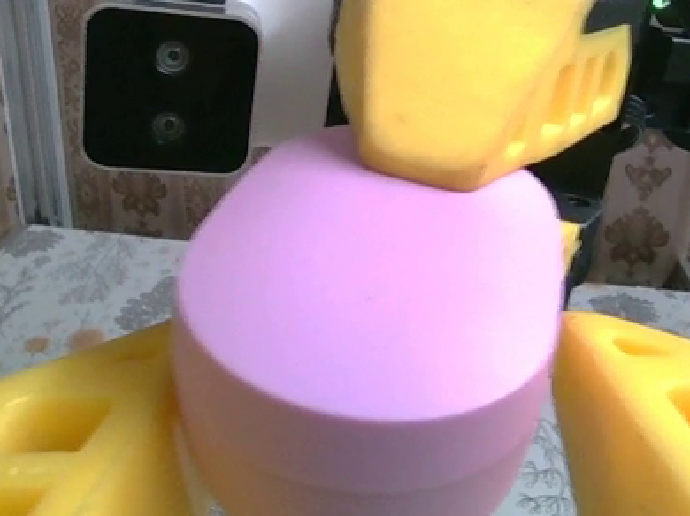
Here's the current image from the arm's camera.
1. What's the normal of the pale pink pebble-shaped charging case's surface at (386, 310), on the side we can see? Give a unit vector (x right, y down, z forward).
x=0.11, y=-0.73, z=-0.67
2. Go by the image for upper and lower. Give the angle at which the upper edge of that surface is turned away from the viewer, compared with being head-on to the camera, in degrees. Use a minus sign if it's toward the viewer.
44
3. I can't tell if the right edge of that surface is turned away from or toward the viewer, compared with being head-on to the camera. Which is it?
away
